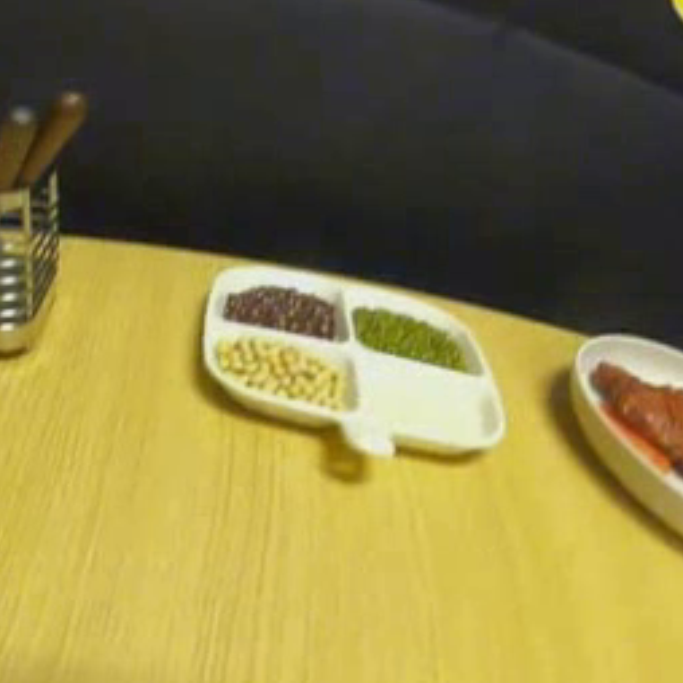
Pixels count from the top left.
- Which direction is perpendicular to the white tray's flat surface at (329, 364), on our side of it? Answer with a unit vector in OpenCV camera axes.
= [0.21, -0.85, -0.48]
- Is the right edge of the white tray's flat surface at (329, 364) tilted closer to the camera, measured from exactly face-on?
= no
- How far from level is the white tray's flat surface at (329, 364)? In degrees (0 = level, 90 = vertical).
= 3°
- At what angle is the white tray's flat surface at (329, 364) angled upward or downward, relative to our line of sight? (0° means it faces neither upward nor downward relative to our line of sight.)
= up by 59°
